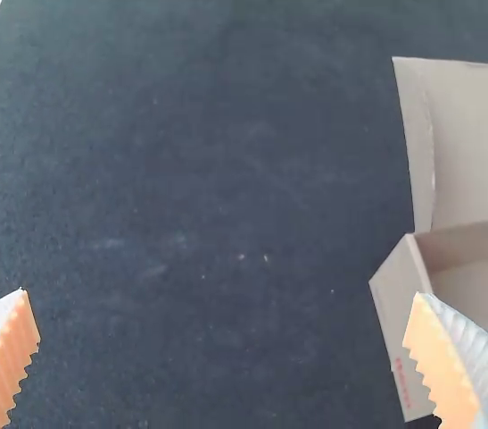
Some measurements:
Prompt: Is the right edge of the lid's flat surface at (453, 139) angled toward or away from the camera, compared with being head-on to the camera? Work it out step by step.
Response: Normal (right, down, forward): [0.14, -0.01, -0.99]
Result: Away

